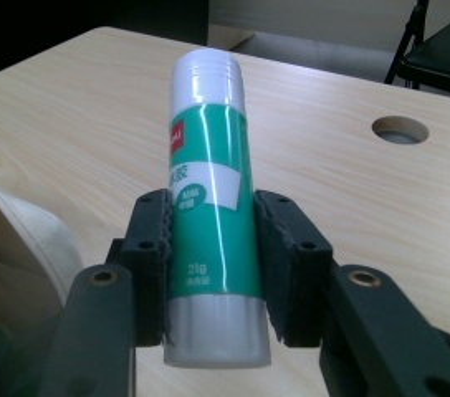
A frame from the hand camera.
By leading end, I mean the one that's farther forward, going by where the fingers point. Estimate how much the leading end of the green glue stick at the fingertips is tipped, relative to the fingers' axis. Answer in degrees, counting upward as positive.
44
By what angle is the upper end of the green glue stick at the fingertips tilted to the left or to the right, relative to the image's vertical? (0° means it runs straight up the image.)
left by 4°
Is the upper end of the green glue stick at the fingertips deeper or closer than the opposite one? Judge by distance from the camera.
deeper
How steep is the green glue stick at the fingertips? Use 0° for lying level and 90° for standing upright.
18°
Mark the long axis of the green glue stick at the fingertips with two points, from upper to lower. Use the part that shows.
(x=200, y=48) and (x=222, y=367)
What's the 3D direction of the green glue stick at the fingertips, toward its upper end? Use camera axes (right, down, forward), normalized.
[-0.08, -0.88, 0.47]
